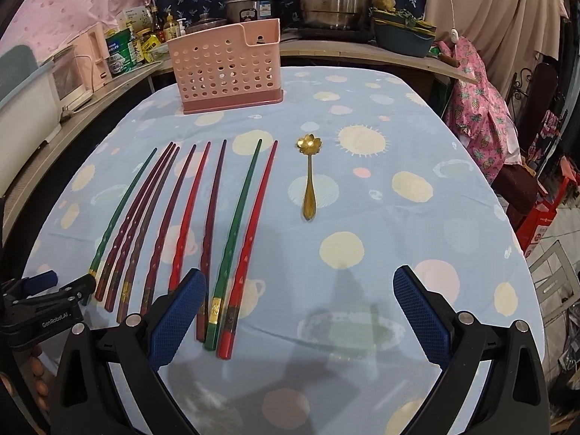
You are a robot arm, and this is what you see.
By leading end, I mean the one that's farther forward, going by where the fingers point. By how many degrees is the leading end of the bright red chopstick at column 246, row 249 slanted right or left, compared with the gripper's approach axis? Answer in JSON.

{"direction": "right", "degrees": 6}

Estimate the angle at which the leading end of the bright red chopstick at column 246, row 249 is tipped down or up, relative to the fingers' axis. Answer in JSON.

{"direction": "up", "degrees": 35}

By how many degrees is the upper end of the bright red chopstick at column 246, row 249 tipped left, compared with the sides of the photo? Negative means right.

-13

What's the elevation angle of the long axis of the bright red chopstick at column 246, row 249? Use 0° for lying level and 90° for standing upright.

0 deg

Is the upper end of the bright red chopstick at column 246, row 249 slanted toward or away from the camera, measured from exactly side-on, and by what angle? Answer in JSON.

{"direction": "away", "degrees": 36}

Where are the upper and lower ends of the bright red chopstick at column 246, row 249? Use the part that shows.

column 276, row 140 and column 224, row 359

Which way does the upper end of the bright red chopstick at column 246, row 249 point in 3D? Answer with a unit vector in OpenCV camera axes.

(0.11, -0.79, 0.61)

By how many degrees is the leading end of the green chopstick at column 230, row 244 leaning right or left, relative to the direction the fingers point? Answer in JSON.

{"direction": "right", "degrees": 3}

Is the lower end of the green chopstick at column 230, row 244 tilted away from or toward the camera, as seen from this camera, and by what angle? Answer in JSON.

{"direction": "toward", "degrees": 36}

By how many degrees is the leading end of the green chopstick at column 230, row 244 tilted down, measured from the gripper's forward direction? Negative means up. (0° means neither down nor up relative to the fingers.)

-35

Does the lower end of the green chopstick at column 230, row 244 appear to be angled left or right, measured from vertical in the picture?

left

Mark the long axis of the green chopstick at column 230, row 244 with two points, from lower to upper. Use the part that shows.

column 209, row 350 and column 261, row 139

